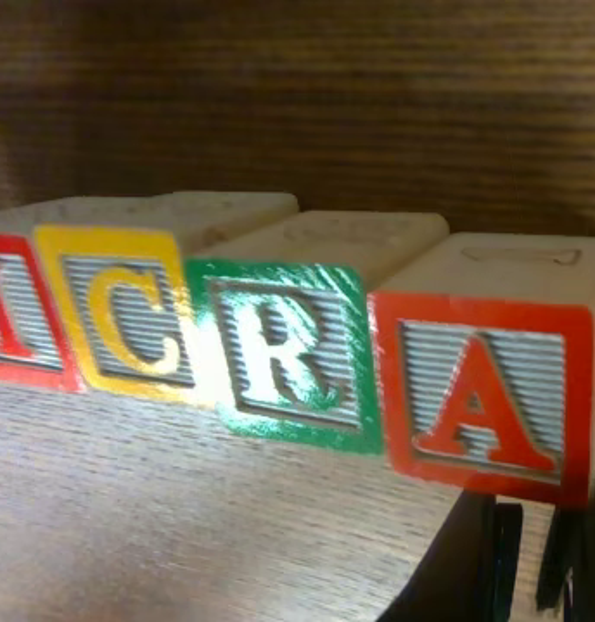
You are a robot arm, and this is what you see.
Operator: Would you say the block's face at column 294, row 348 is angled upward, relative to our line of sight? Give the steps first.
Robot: Normal (right, down, forward): [-0.58, 0.35, -0.74]
Result: No
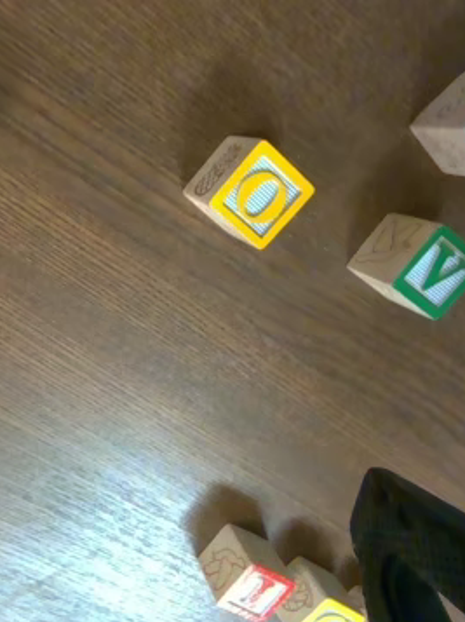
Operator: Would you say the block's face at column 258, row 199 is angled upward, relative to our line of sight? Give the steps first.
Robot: Normal (right, down, forward): [0.38, 0.32, -0.87]
Result: No
